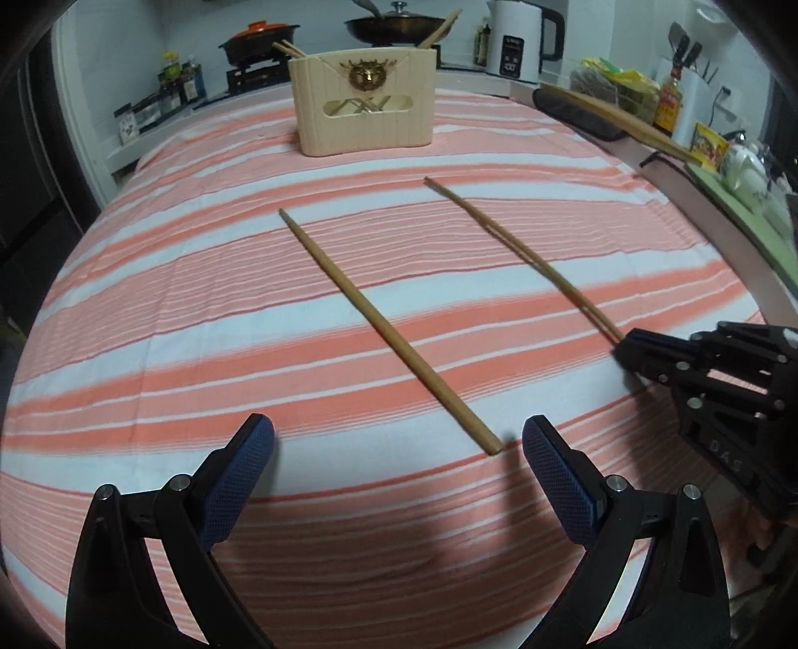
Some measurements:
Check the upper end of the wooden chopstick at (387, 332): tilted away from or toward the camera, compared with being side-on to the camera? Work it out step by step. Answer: Ends: upper (278, 210); lower (498, 453)
Axis, lower to upper (right, down, forward): (-0.60, -0.63, 0.49)
Result: Away.
